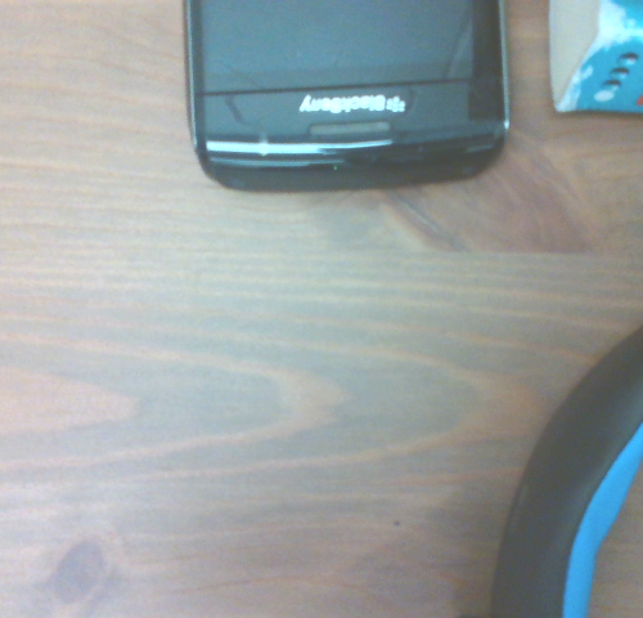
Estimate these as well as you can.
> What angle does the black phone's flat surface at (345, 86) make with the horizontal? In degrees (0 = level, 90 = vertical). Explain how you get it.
Normal (right, down, forward): [-0.02, -0.04, -1.00]
Up: [-0.03, -0.05, -1.00]
Result: 1°
